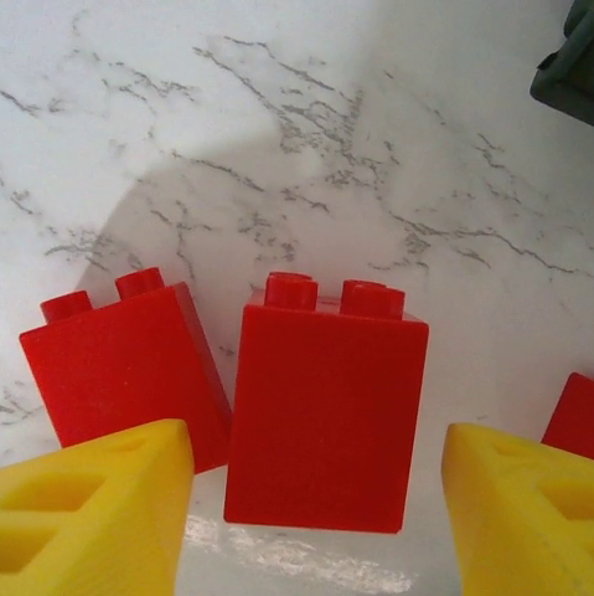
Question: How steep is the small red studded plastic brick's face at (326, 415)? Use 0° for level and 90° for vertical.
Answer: 2 deg

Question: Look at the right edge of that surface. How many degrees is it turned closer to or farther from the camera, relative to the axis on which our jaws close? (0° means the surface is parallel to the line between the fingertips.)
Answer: farther by 3 deg

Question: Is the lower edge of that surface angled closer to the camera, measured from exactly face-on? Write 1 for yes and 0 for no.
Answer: 0

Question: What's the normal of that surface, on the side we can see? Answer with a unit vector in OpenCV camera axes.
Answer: [0.01, 0.10, -1.00]

